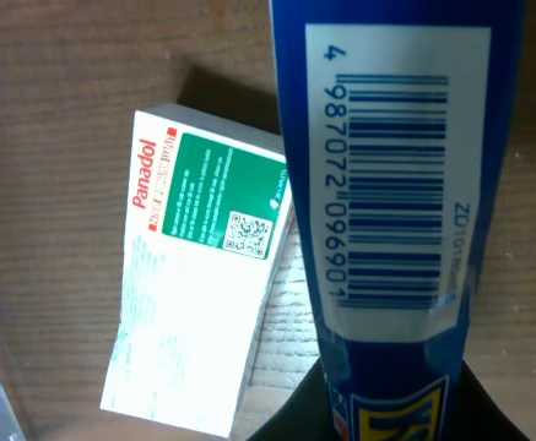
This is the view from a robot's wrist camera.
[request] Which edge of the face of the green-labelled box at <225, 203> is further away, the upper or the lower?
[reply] Lower.
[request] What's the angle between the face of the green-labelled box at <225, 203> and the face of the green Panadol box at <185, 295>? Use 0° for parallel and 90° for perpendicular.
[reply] 4 deg.
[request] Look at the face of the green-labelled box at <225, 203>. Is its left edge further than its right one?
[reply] Yes.
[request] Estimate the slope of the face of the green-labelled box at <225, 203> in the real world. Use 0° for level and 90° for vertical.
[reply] 5 deg.
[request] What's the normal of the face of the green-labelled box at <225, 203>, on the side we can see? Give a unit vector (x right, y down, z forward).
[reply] [-0.22, 0.30, -0.93]
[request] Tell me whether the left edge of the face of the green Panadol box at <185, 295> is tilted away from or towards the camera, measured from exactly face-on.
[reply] Away.
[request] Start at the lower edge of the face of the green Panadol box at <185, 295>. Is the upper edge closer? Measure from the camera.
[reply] Yes.
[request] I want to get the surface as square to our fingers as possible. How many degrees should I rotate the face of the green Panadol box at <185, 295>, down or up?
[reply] Turn it down by 4 deg.
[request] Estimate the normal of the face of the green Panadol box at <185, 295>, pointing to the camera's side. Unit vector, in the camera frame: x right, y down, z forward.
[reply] [-0.26, 0.36, -0.90]
